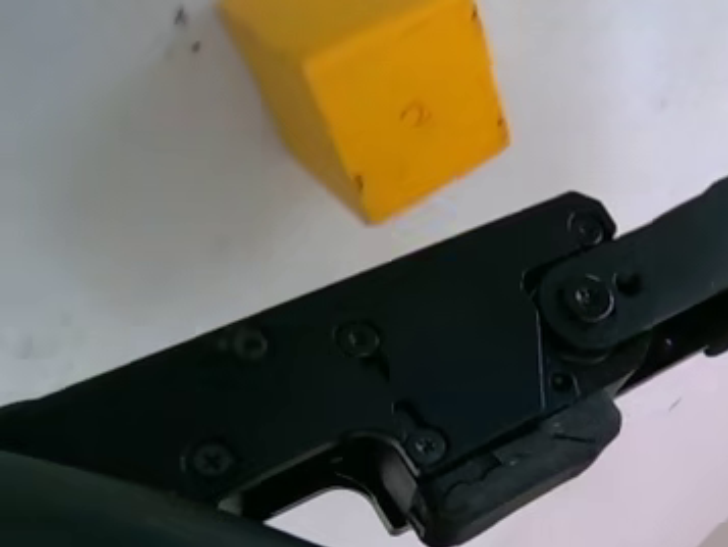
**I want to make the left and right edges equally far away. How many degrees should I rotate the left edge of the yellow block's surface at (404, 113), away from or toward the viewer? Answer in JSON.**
{"turn": "away", "degrees": 32}

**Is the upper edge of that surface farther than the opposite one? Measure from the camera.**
No.

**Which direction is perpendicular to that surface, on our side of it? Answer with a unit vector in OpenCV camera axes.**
(0.47, 0.47, -0.75)

